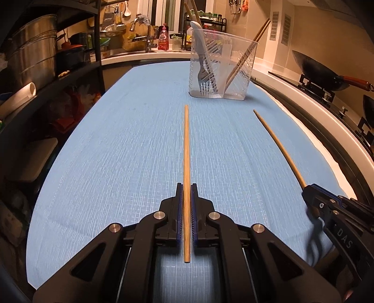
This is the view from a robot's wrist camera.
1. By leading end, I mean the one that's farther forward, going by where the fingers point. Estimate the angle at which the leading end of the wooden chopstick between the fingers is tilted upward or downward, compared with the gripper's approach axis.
Up by 28 degrees
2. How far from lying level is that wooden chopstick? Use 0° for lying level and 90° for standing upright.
0 degrees
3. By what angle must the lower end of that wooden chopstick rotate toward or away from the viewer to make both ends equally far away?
Turn it away from the viewer by 48 degrees
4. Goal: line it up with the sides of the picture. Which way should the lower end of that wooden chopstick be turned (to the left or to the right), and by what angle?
0 degrees
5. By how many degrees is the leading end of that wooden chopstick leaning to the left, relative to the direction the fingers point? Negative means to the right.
0
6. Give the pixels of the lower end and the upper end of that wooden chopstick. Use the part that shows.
(187,262) and (186,104)
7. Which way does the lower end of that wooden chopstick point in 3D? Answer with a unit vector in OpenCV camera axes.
x=0.00, y=0.68, z=-0.73
